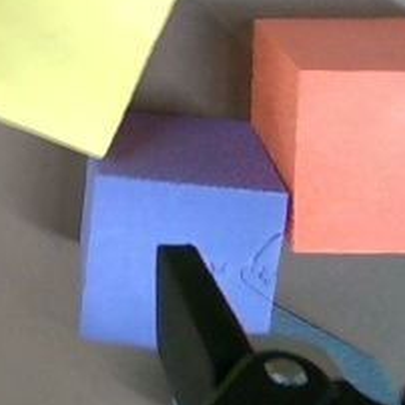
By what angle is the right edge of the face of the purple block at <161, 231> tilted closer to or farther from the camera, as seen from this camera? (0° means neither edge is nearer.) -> farther from the camera by 5 degrees
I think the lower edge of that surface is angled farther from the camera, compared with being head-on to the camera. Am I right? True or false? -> true
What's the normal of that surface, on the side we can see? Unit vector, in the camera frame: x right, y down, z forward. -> [0.12, 0.46, -0.88]
